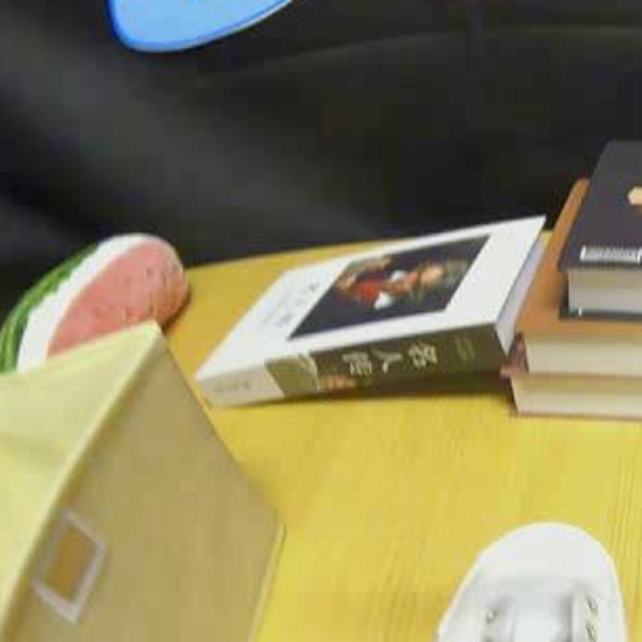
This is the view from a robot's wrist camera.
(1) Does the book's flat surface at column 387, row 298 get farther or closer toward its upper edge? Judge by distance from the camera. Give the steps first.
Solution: Normal (right, down, forward): x=-0.44, y=-0.81, z=-0.40
Result: Farther.
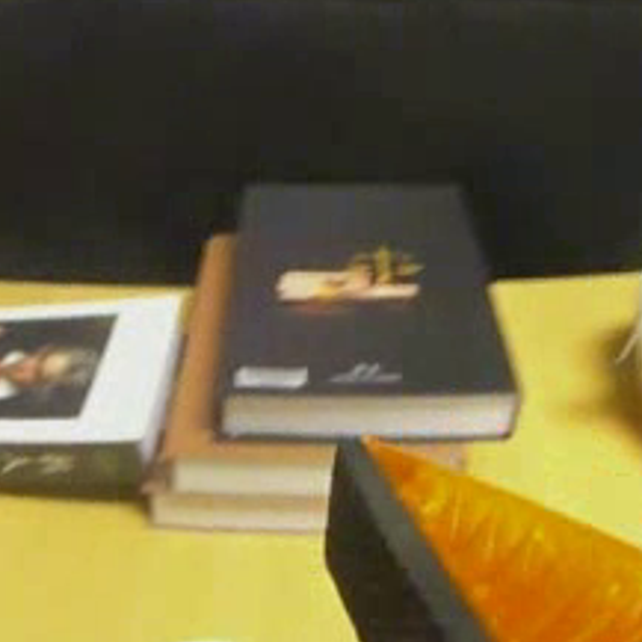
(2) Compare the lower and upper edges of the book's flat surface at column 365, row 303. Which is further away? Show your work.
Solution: Normal (right, down, forward): x=0.05, y=-0.81, z=-0.59
Result: Upper.
